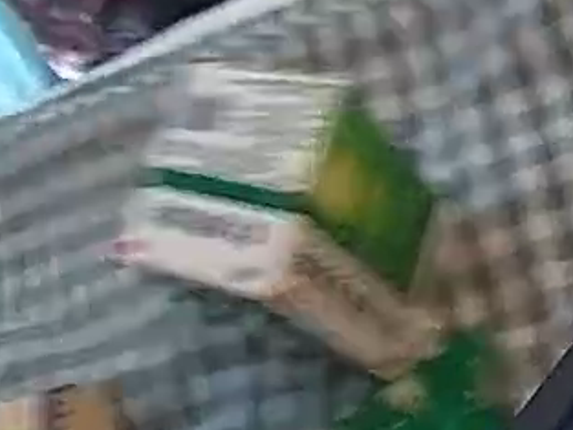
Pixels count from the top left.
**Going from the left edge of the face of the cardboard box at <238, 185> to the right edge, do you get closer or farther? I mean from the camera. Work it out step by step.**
Normal (right, down, forward): (-0.53, -0.41, -0.74)
Result: closer

